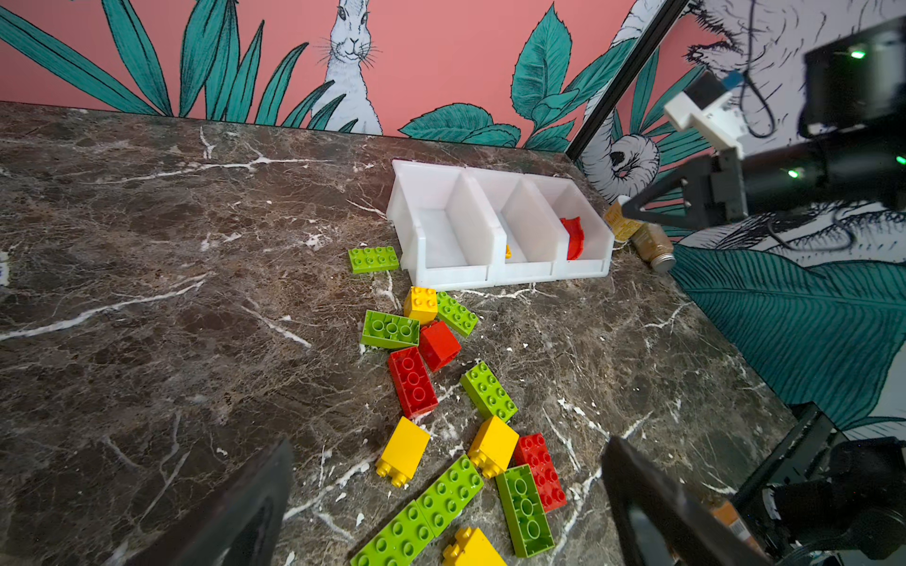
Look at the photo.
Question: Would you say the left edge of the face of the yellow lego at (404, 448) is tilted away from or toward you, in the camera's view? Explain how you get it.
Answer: Normal (right, down, forward): [0.37, -0.58, -0.73]
Result: Toward me

